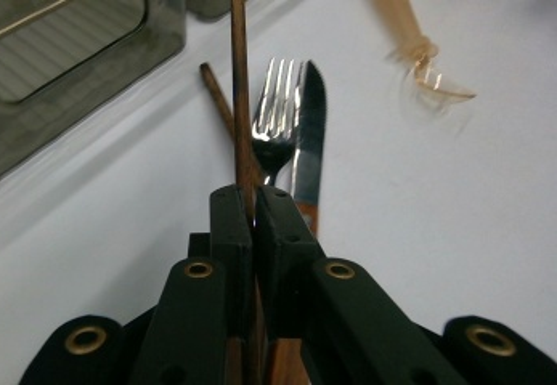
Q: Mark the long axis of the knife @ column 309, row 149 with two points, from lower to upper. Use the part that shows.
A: column 303, row 232 and column 315, row 61
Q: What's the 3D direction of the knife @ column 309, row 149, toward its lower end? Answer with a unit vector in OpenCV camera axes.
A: (-0.10, 0.83, -0.55)
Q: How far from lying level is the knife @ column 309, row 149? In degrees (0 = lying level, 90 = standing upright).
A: 2 deg.
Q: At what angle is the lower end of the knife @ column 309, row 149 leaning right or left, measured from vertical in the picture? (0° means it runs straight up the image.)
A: 4 deg left.
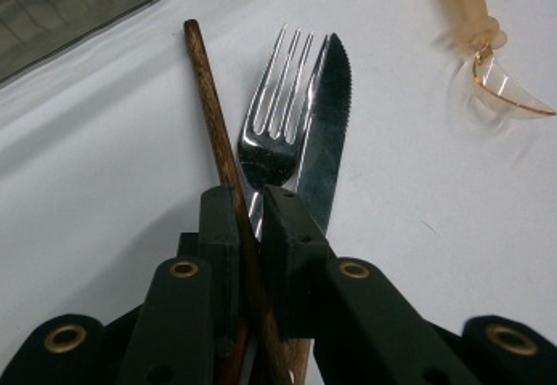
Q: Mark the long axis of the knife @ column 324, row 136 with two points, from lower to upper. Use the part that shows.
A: column 310, row 229 and column 339, row 34
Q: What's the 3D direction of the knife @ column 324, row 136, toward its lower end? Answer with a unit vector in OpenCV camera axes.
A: (-0.18, 0.87, -0.45)
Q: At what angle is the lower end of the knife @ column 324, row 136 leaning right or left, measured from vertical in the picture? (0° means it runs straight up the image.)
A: 8 deg left.
